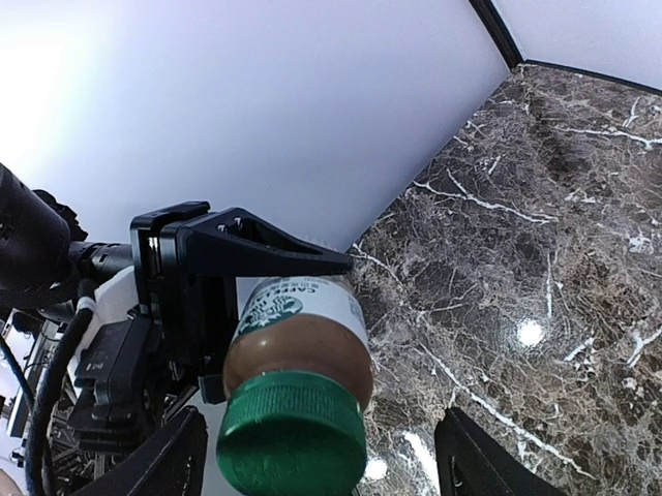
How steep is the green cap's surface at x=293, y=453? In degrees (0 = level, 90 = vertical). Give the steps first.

Normal (right, down, forward): (0.05, 0.02, -1.00)
Up: (-0.66, -0.49, -0.57)
Result: 58 degrees

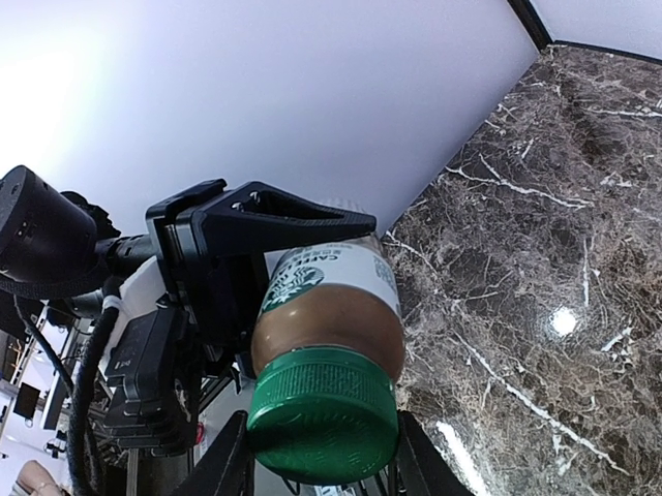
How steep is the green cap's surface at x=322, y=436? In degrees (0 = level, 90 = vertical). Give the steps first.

Normal (right, down, forward): (-0.03, 0.24, -0.97)
Up: (-0.72, -0.47, -0.52)
Result: 66 degrees

